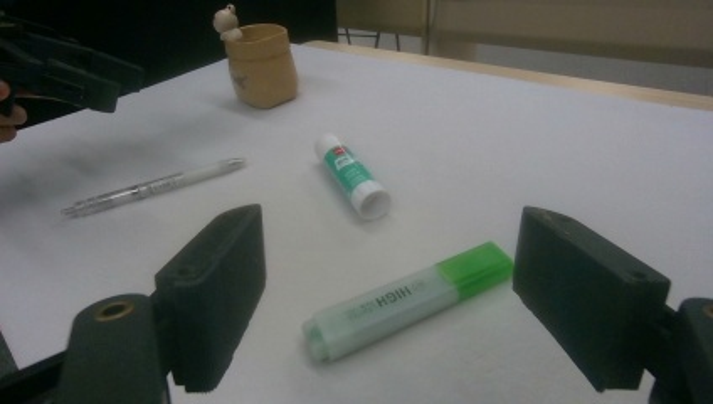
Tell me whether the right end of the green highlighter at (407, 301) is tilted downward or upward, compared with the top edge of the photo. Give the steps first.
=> Ends: right (509, 256); left (306, 346)
Result: Upward.
